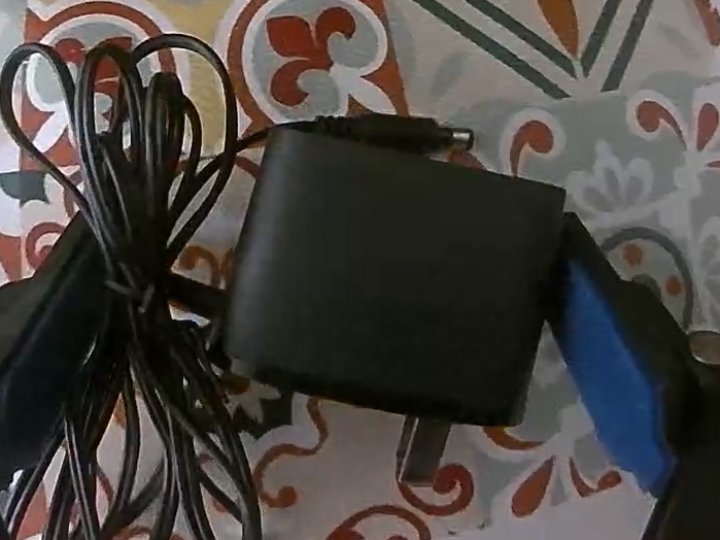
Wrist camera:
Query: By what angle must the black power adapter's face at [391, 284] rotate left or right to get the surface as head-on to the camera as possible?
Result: turn it 5° left
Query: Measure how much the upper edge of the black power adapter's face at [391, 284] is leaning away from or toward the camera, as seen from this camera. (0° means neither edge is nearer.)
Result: 3° toward the camera
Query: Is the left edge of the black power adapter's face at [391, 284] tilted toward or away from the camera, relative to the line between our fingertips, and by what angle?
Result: 2° away from the camera
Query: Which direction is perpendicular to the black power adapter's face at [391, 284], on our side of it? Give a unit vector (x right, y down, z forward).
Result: [0.04, 0.04, -1.00]
